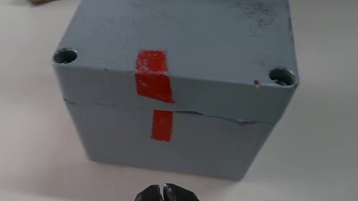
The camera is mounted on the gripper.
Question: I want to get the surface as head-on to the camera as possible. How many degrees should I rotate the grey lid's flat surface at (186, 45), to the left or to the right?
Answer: turn it left by 9 degrees

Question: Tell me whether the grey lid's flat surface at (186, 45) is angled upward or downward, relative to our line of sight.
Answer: up

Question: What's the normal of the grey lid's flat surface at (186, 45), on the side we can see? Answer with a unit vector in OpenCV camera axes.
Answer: x=0.09, y=-0.68, z=-0.72

